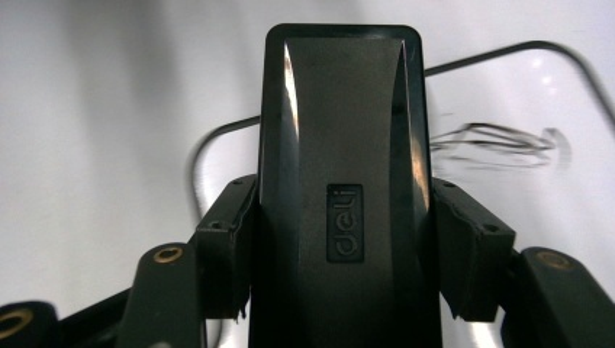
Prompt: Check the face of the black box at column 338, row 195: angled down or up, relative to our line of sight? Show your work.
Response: Normal (right, down, forward): x=-0.04, y=-0.23, z=-0.97
Result: Up.

